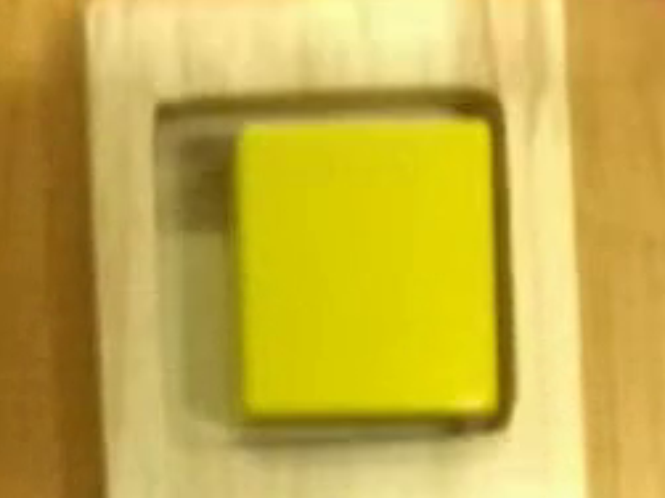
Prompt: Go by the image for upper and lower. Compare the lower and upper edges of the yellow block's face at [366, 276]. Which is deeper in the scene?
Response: the upper edge

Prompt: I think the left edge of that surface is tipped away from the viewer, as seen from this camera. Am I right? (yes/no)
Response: no

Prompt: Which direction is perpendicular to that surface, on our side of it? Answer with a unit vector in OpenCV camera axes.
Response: (0.14, -0.17, -0.98)

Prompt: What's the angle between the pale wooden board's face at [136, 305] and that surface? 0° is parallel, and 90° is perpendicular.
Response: 2 deg

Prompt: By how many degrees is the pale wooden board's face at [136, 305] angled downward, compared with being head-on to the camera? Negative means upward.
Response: -6

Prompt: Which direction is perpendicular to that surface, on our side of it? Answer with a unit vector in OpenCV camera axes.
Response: (0.13, -0.13, -0.98)

